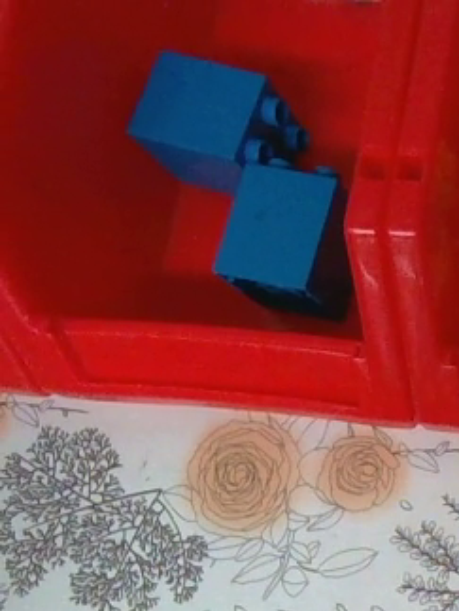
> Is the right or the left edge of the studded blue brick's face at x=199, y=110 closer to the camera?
The right edge
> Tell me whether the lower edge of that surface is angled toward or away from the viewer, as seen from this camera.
Toward the viewer
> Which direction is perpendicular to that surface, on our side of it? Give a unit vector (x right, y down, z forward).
(-0.46, -0.31, -0.83)
